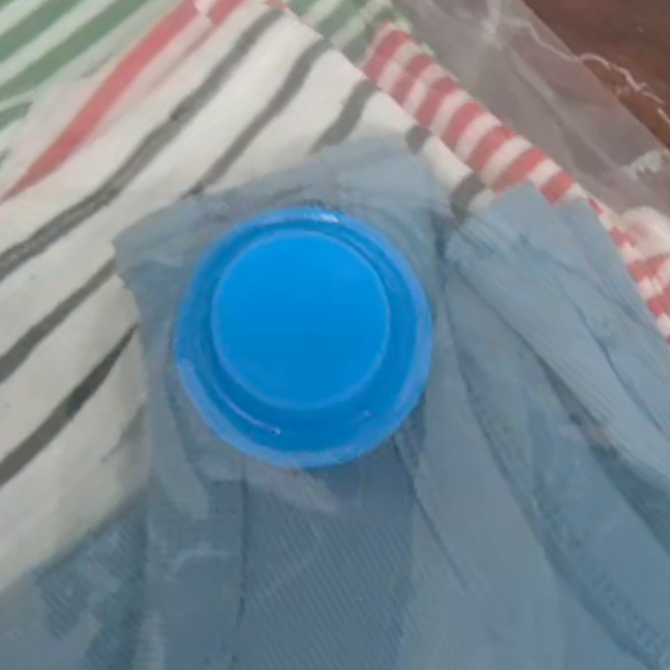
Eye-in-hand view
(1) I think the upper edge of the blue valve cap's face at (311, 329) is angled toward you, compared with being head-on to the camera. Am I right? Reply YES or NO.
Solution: NO
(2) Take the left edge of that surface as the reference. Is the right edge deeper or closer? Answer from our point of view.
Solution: Closer.
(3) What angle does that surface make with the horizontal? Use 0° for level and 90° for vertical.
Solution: 14 degrees.
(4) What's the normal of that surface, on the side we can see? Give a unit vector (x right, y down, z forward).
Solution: x=-0.16, y=-0.25, z=-0.96
